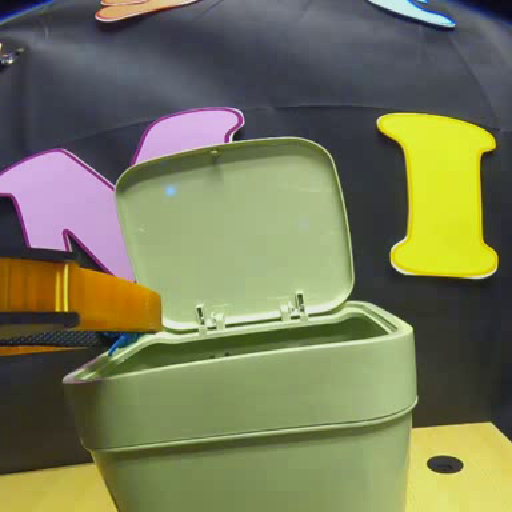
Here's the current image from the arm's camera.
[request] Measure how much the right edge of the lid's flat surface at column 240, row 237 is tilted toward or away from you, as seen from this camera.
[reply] 6° toward me
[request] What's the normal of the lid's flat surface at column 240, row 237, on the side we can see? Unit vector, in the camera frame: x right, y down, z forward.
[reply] (-0.07, -0.02, -1.00)
